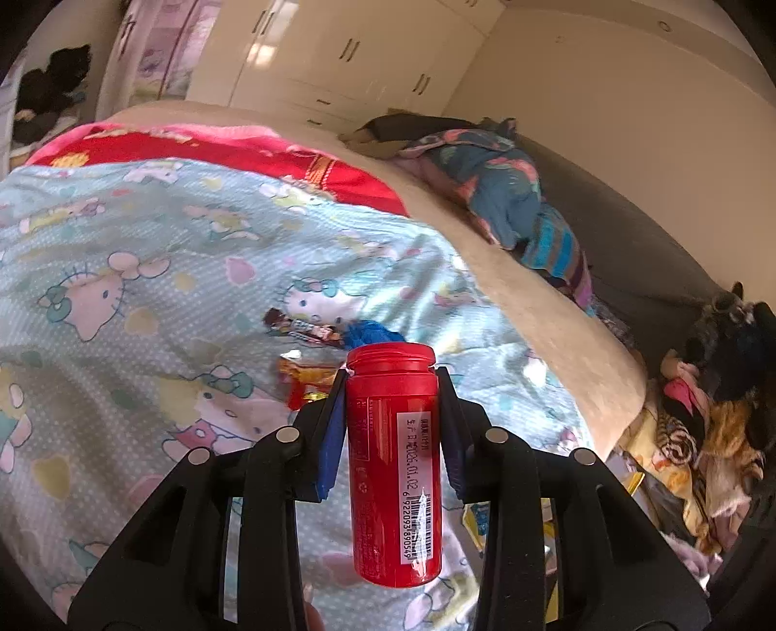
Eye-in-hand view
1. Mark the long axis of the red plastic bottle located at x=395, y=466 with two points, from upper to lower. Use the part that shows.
x=390, y=342 and x=399, y=587
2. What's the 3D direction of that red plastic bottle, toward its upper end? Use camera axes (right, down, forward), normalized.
x=-0.03, y=-0.95, z=0.30
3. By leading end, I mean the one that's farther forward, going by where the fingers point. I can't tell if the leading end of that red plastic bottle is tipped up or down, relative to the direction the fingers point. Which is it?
Up
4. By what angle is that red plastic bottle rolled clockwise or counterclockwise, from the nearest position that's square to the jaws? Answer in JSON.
{"direction": "counterclockwise", "degrees": 3}
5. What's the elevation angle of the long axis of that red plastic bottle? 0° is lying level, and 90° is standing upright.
28°
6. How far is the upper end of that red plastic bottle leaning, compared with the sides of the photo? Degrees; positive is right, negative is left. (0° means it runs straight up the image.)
-2
